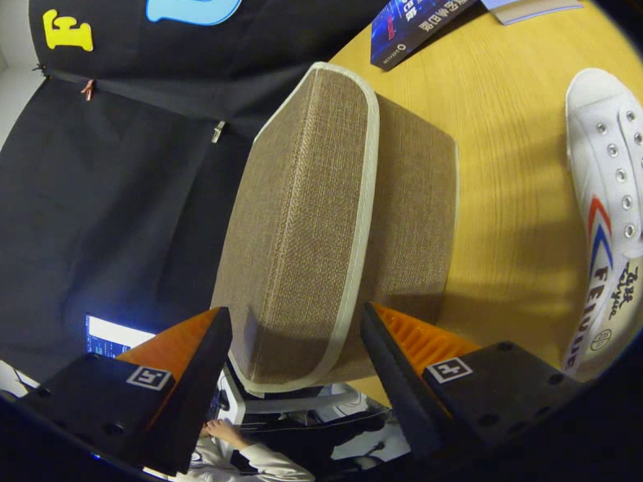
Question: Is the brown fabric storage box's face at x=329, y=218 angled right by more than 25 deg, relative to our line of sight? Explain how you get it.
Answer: Normal (right, down, forward): (0.52, 0.01, -0.85)
Result: yes

